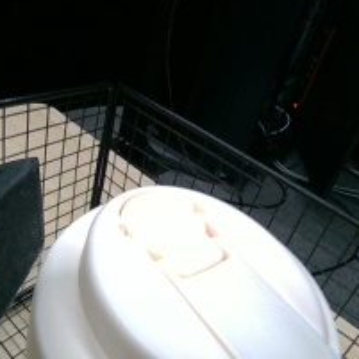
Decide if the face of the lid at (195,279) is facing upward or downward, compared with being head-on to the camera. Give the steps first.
Normal (right, down, forward): [0.21, -0.81, -0.55]
Result: Upward
